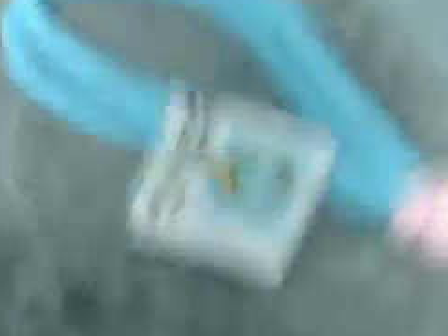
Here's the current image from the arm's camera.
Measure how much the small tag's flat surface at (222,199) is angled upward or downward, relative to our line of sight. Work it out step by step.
Normal (right, down, forward): [0.06, -0.27, -0.96]
Result: up by 14°
